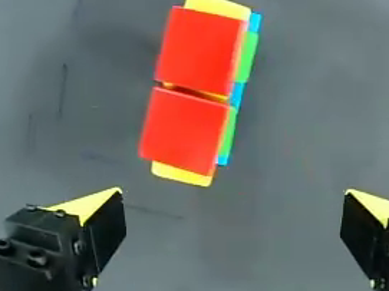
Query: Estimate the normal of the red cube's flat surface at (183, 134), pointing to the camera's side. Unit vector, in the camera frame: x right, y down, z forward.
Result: (-0.13, 0.22, -0.97)
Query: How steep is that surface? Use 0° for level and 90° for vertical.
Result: 1°
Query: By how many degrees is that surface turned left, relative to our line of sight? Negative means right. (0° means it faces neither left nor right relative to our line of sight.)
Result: 10
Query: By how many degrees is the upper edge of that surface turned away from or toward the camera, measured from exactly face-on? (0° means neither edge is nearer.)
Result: 11° toward
